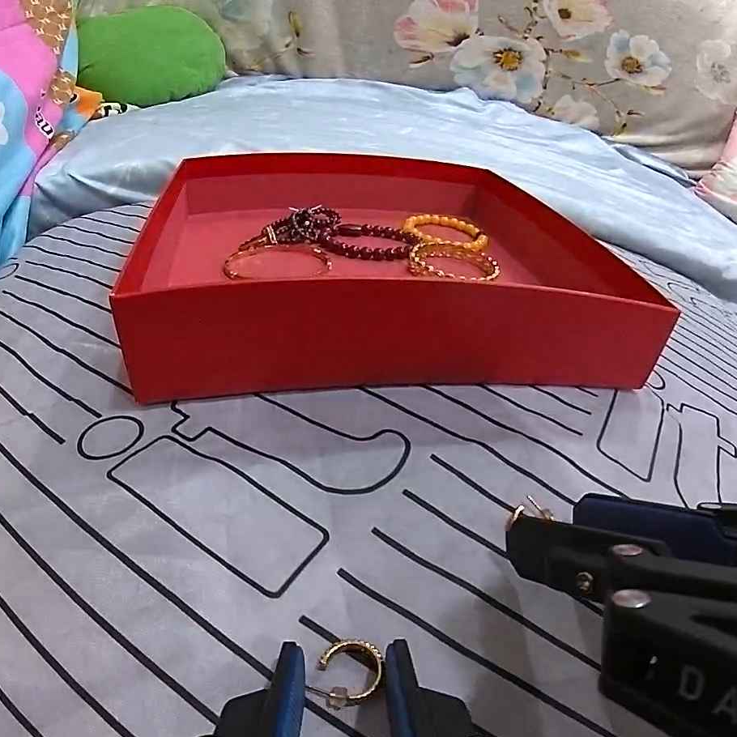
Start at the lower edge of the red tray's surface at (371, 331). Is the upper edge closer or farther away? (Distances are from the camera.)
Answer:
closer
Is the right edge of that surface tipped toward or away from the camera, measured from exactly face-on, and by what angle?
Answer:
14 degrees away from the camera
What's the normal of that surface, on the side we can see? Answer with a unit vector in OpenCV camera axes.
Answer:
[0.20, 0.61, -0.77]
